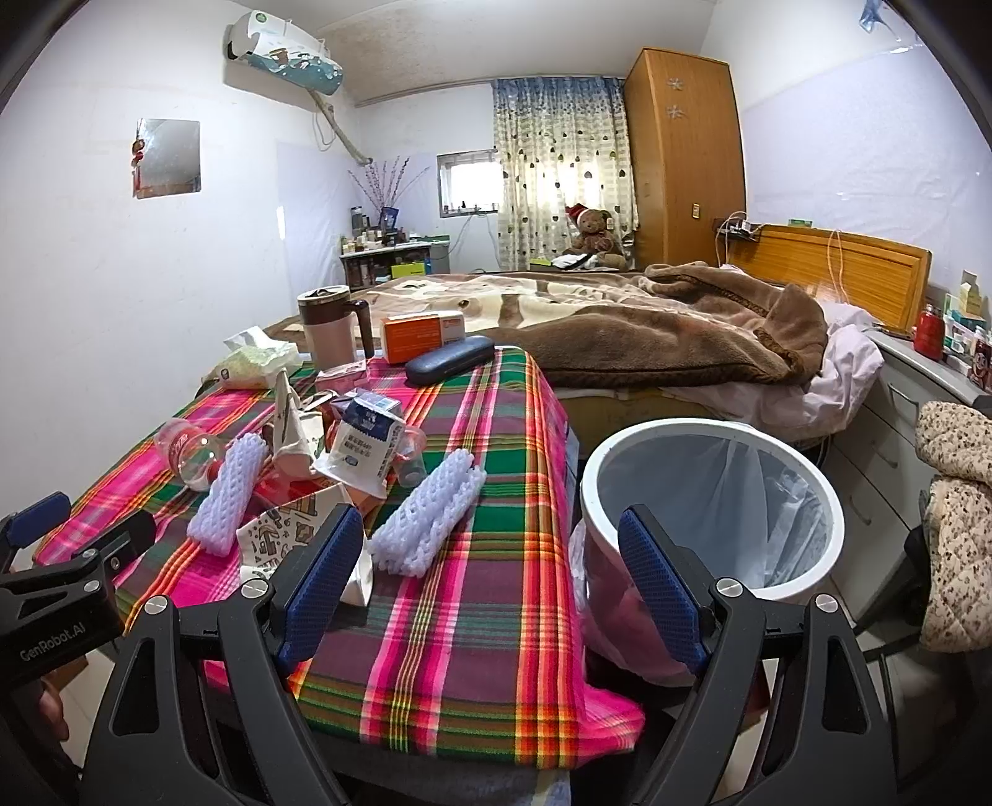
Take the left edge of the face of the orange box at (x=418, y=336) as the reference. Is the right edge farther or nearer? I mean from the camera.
farther
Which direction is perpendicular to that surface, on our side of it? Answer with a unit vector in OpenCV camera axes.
x=0.38, y=0.25, z=-0.89
